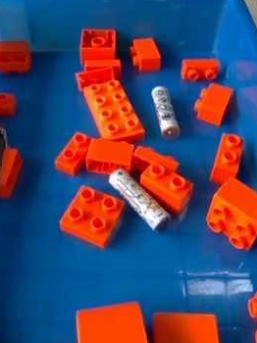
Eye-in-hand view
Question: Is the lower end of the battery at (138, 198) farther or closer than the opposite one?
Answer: Closer

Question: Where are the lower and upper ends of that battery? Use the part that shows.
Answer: (163, 225) and (113, 171)

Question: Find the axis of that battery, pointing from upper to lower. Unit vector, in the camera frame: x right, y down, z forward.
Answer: [0.62, 0.65, -0.43]

